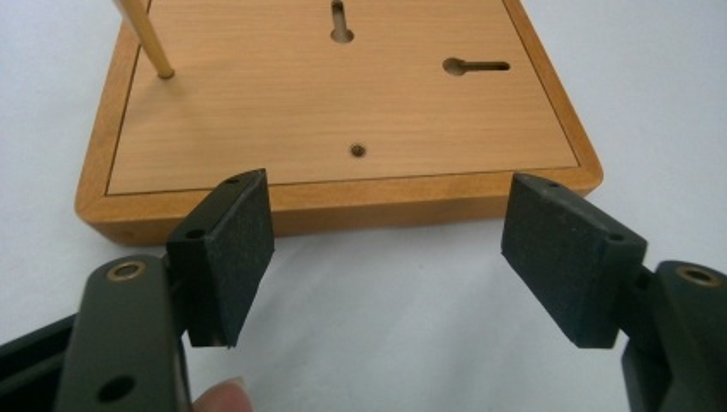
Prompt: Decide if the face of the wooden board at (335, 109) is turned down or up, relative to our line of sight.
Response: Up

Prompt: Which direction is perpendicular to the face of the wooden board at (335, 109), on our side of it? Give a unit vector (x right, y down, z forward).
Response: (0.09, -0.46, -0.88)

